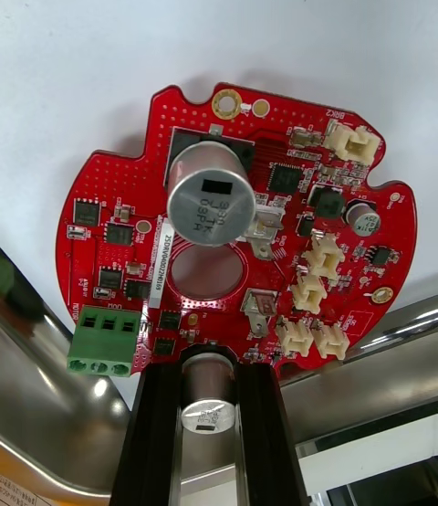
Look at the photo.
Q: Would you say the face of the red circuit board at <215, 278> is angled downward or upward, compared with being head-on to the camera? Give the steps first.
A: Normal (right, down, forward): x=0.11, y=0.58, z=-0.81
Result: downward
